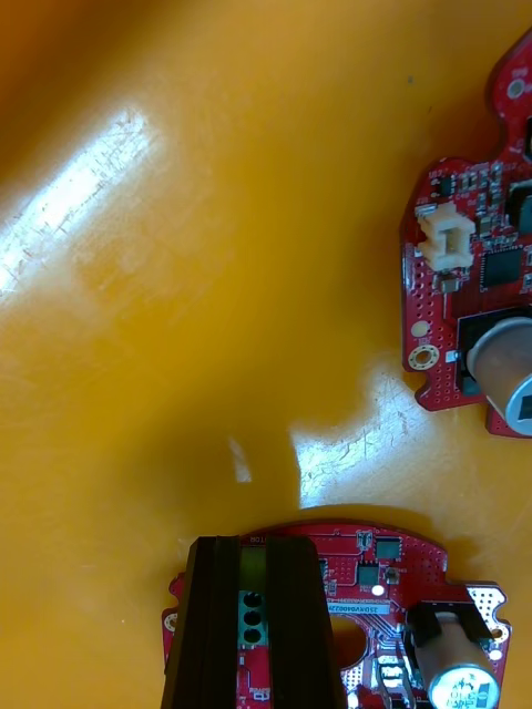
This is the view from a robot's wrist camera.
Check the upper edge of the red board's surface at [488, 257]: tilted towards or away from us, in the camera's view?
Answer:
Towards.
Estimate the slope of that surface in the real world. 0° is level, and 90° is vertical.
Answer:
9 degrees.
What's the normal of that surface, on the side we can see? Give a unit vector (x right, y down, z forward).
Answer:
(0.06, 0.55, -0.84)
